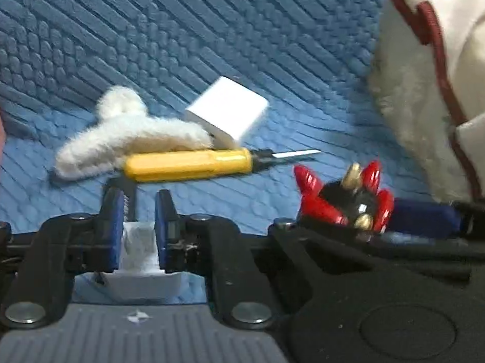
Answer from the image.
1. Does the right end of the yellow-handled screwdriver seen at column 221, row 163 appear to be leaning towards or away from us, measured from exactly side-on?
away from us
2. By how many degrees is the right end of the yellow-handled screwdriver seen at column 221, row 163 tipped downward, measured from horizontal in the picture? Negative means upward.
-5
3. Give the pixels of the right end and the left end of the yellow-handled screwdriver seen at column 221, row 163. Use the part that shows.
column 319, row 153 and column 122, row 171
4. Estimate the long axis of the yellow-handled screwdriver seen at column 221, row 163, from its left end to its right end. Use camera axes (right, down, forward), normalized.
x=0.92, y=-0.10, z=0.37
